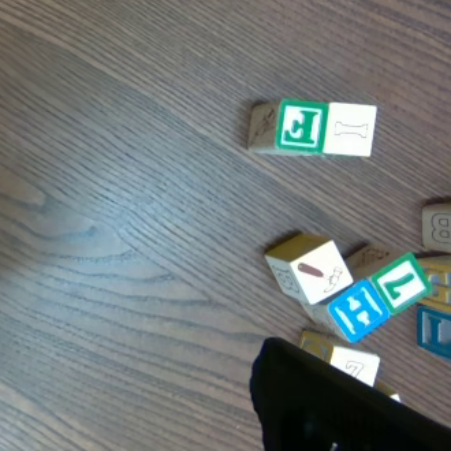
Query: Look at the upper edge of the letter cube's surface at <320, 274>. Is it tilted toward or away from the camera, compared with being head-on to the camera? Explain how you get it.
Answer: Normal (right, down, forward): x=0.43, y=0.08, z=-0.90
Result: toward
